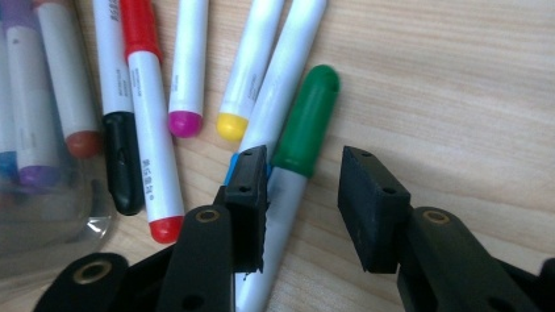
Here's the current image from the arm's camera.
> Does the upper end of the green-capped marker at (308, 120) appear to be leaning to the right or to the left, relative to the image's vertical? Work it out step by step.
Ends: upper (328, 66); lower (289, 171)
Result: to the right
